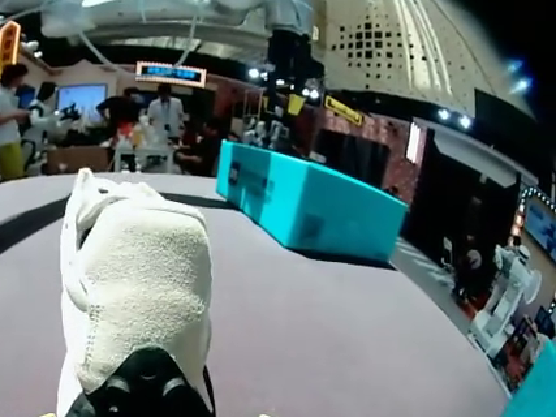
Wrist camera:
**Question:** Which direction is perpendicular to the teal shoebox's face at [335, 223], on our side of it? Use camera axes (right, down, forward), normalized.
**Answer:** (0.49, 0.31, -0.81)

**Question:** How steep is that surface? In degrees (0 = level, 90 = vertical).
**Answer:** 90 degrees

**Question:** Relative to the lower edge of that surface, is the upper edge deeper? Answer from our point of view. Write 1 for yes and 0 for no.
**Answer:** 0

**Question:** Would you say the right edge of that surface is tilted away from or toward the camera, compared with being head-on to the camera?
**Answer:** away

